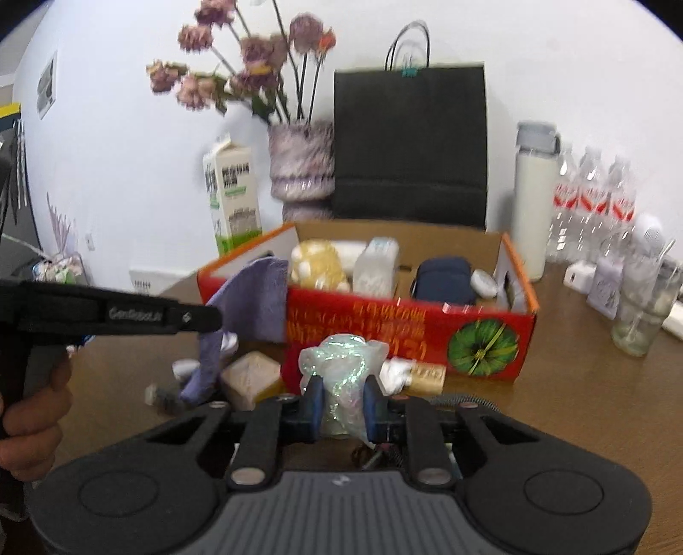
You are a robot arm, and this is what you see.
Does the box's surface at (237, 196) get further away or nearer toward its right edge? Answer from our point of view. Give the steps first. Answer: Normal (right, down, forward): [0.66, 0.25, -0.71]
Result: Further away
